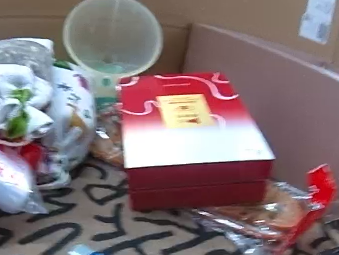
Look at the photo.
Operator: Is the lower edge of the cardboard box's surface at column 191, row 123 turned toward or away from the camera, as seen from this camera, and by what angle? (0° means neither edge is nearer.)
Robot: 57° toward.
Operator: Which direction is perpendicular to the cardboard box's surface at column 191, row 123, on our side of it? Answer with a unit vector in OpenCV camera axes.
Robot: x=0.00, y=-0.84, z=-0.55
